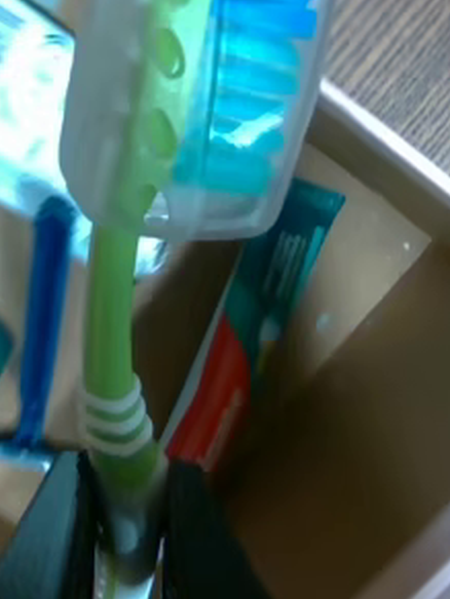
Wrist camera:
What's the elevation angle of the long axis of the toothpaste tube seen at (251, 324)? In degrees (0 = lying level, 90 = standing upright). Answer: 9 degrees.
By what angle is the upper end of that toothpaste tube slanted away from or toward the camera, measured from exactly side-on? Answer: 7 degrees toward the camera.
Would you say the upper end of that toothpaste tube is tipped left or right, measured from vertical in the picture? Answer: Right.
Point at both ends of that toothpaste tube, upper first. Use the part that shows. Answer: (318, 184) and (184, 463)
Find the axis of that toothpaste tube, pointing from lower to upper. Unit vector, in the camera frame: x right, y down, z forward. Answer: (0.42, -0.90, -0.11)
